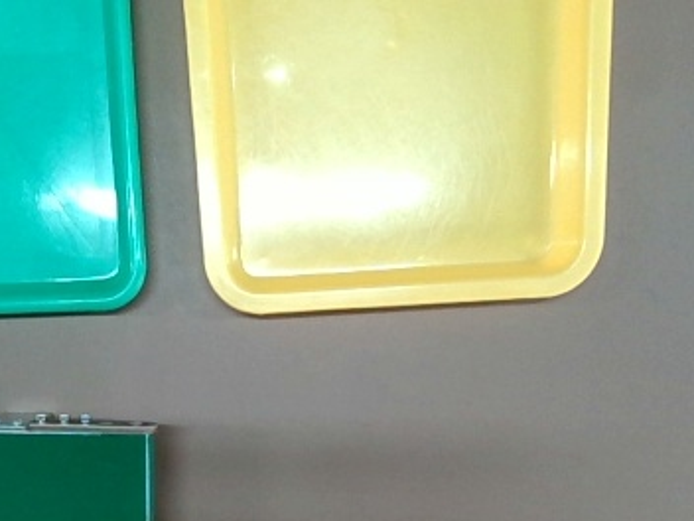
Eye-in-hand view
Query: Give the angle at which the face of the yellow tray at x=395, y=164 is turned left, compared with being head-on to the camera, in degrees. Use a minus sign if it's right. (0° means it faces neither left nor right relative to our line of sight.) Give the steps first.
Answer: Normal (right, down, forward): [0.09, -0.04, -0.99]
Result: -9
